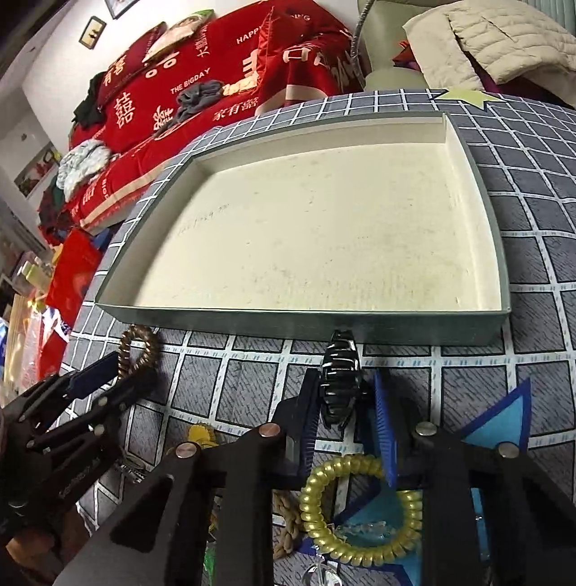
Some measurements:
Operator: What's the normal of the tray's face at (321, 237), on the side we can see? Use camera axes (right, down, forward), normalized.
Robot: [-0.36, -0.53, -0.77]
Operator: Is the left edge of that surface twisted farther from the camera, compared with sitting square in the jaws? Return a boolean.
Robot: True
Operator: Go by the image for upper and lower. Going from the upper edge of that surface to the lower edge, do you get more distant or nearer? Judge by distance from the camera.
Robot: Nearer.
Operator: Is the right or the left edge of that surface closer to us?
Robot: Right.
